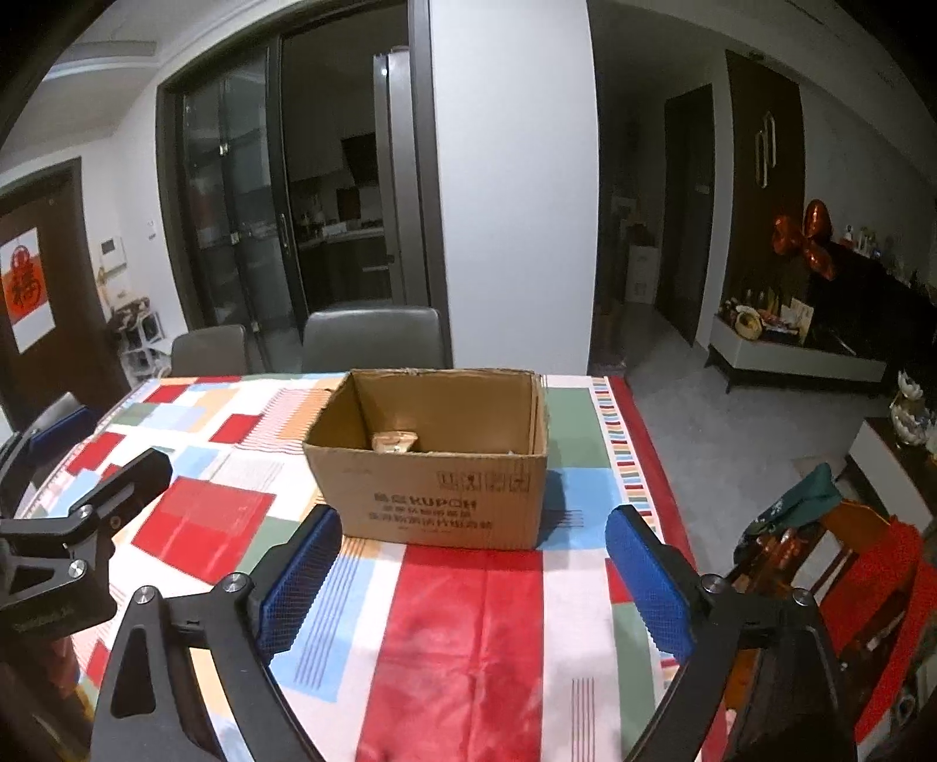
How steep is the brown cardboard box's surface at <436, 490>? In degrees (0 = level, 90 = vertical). 88 degrees
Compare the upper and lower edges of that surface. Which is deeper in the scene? the lower edge
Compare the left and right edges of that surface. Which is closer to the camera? the right edge
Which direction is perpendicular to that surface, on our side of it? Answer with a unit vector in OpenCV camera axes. [-0.11, 0.53, -0.84]
